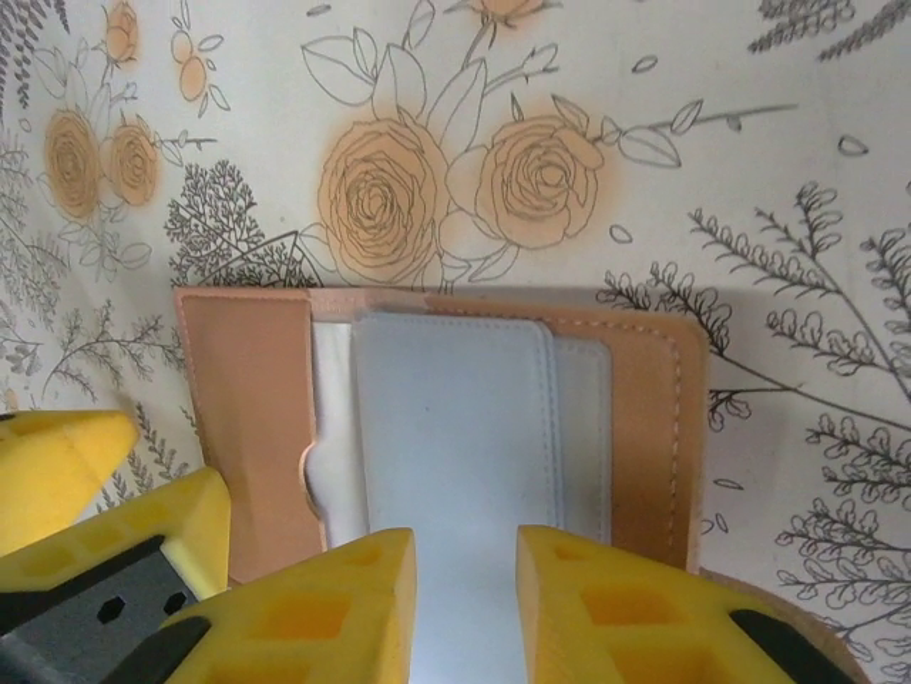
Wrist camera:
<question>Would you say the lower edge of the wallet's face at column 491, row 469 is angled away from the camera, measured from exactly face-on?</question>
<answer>Yes</answer>
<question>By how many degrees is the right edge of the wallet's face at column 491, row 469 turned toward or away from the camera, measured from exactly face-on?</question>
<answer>Toward by 33 degrees</answer>
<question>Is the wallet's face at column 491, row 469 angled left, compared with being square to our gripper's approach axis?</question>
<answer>Yes</answer>
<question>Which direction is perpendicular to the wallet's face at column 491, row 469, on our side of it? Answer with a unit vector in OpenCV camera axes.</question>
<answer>(-0.56, 0.21, -0.80)</answer>
